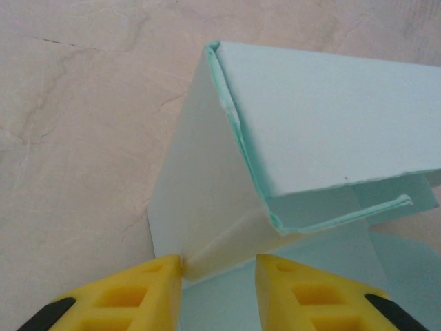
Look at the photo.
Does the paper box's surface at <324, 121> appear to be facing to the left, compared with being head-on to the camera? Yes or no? no
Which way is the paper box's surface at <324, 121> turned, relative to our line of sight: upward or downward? upward
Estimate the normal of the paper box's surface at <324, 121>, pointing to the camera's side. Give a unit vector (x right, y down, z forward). x=0.33, y=-0.46, z=-0.82
